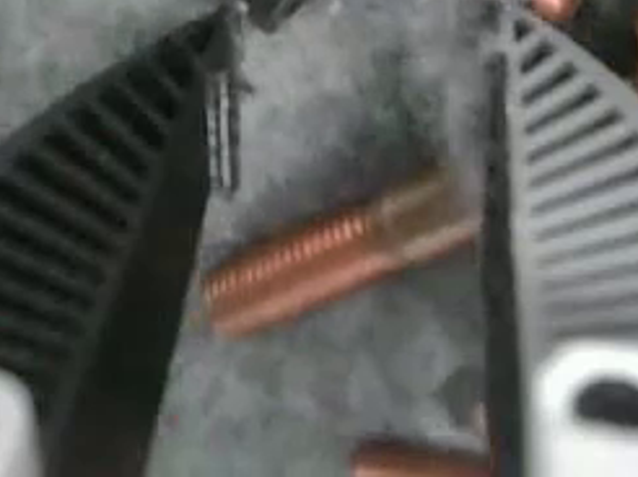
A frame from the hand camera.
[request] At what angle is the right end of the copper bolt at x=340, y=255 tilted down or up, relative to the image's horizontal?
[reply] Up by 23 degrees
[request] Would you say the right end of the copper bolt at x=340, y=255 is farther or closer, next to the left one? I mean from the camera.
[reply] Closer
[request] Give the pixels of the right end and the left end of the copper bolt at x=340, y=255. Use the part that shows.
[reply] x=470, y=200 and x=208, y=312
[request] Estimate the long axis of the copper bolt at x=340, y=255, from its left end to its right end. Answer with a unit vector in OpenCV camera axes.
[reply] [0.84, -0.35, -0.41]
